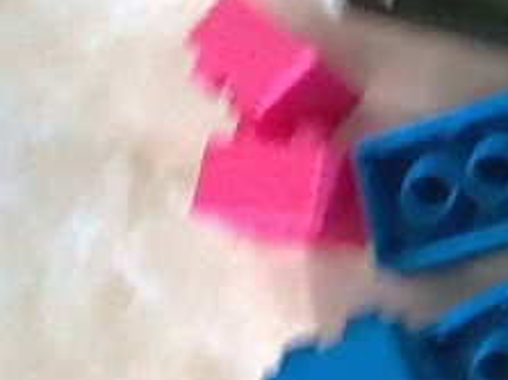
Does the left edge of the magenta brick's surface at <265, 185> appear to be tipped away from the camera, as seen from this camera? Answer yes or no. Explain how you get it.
Normal (right, down, forward): x=-0.50, y=-0.23, z=-0.83
Result: Yes

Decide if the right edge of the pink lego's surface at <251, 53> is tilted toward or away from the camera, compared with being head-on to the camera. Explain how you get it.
Normal (right, down, forward): x=-0.50, y=-0.24, z=-0.83
Result: Toward the camera

